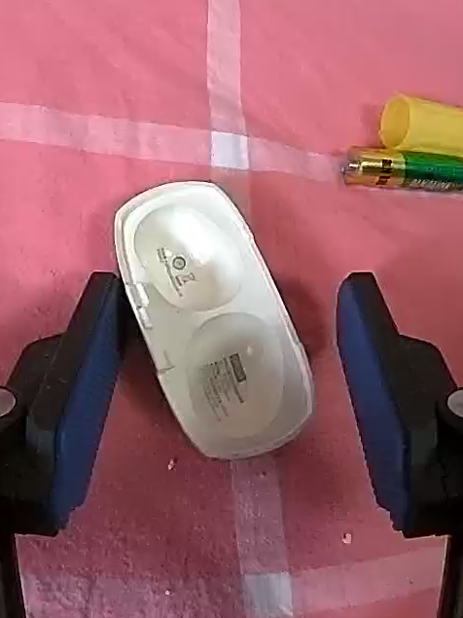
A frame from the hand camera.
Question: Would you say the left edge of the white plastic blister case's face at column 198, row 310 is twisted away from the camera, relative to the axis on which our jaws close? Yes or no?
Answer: No.

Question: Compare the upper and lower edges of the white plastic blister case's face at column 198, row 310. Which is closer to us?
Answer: Lower.

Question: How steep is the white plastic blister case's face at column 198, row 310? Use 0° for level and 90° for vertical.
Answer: 9 degrees.

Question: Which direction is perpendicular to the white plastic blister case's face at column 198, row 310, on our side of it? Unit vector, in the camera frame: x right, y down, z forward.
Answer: x=0.17, y=-0.24, z=-0.95

